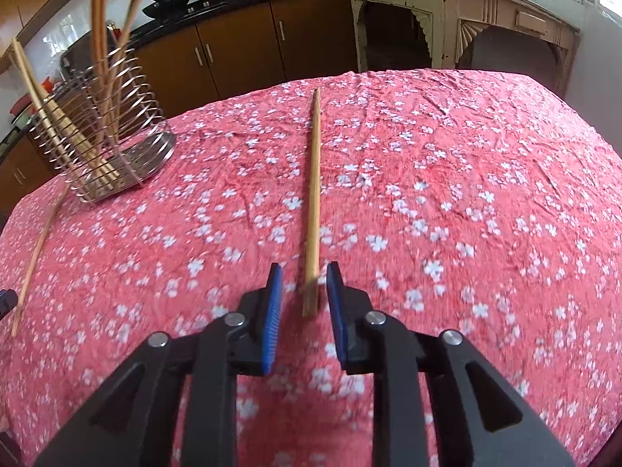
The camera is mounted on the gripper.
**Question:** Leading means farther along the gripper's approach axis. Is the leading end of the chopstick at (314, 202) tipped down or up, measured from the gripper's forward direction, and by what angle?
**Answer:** up by 35 degrees

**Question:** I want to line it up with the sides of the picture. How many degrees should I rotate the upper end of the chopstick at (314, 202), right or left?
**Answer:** turn it left by 2 degrees

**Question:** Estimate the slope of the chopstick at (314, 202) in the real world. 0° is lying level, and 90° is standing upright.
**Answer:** 0 degrees

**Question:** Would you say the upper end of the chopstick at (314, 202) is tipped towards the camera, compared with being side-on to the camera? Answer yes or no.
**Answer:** no

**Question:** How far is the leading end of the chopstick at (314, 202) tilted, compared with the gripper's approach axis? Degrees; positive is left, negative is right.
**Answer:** -3

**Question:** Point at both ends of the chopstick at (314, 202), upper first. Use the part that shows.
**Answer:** (317, 87) and (309, 317)

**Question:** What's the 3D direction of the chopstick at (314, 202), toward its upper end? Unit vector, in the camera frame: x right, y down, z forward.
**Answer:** (0.03, -0.82, 0.56)

